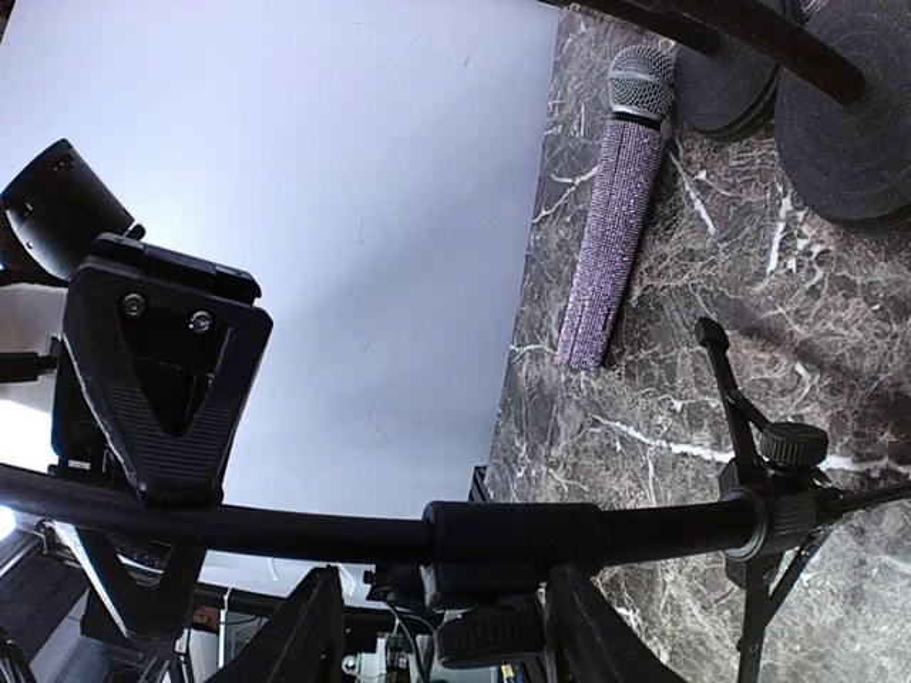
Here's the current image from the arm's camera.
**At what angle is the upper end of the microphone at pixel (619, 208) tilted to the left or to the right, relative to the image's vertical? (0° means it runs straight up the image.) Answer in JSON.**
{"direction": "right", "degrees": 13}

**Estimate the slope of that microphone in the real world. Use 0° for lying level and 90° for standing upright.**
2 degrees.

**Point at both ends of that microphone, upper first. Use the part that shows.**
(650, 46) and (577, 368)

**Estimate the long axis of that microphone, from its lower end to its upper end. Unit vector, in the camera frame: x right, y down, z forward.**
x=0.16, y=-0.90, z=-0.40

